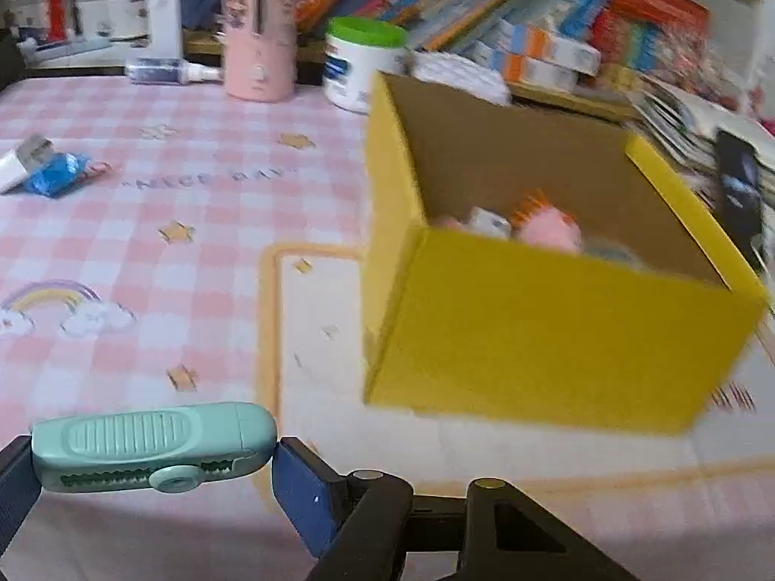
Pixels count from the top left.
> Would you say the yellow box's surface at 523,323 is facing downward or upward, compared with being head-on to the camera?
down
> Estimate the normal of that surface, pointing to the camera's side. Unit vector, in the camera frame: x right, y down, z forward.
(0.05, 0.64, -0.77)
